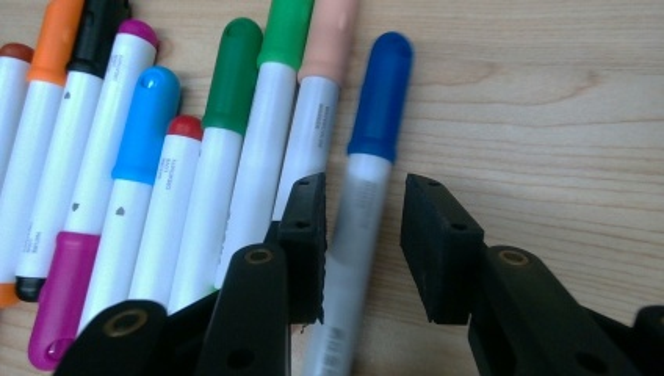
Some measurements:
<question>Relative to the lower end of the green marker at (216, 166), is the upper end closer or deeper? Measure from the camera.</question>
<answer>Deeper</answer>
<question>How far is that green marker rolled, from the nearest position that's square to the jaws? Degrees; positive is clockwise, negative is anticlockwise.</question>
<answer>9</answer>
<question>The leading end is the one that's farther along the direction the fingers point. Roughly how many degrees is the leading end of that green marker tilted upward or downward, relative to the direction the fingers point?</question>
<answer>63 degrees up</answer>
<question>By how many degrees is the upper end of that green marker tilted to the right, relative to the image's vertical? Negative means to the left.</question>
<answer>11</answer>
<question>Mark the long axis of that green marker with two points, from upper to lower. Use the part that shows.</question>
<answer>(246, 18) and (187, 313)</answer>
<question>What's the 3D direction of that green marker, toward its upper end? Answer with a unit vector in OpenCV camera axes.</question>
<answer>x=0.14, y=-0.98, z=0.16</answer>
